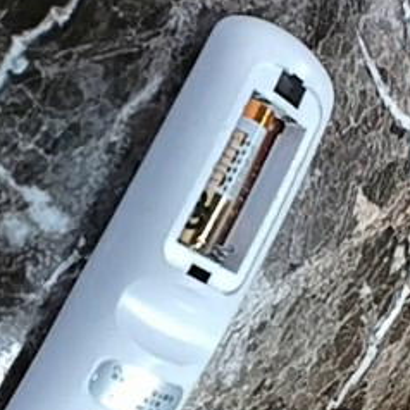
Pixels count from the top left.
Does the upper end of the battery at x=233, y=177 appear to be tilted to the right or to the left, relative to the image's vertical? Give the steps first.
Ends: upper x=270, y=103; lower x=194, y=250
Result: Right.
